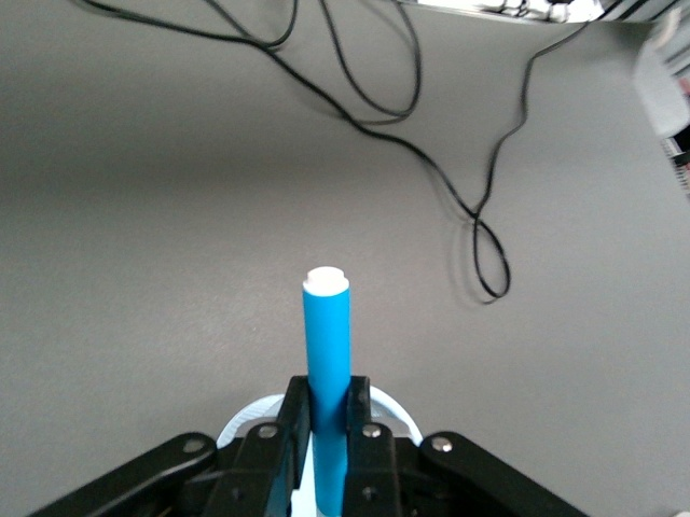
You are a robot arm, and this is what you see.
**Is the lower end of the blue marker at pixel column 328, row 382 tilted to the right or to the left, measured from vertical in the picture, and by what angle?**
1 degree right.

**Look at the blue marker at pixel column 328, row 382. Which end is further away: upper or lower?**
Lower.

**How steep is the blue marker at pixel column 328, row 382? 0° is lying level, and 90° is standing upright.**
36 degrees.

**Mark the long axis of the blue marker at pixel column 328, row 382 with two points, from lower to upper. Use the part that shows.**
column 331, row 516 and column 326, row 267

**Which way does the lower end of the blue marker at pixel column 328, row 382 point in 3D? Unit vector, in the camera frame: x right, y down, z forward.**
x=0.00, y=0.94, z=0.35

